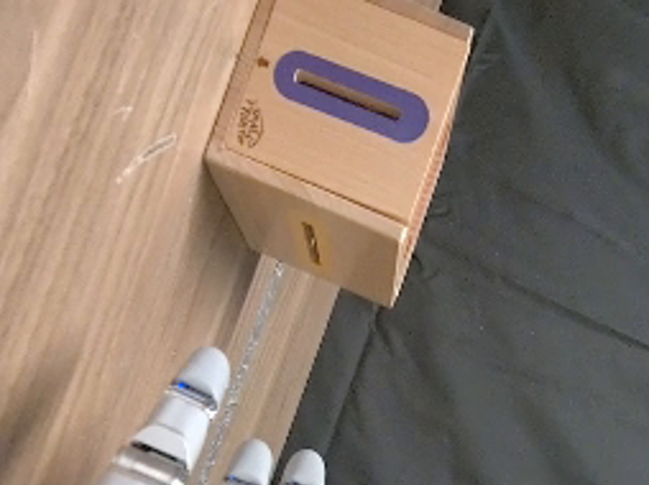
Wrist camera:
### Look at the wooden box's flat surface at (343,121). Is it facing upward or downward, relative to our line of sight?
upward

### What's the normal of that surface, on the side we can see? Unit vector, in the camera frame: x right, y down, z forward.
x=-0.01, y=-0.36, z=-0.93

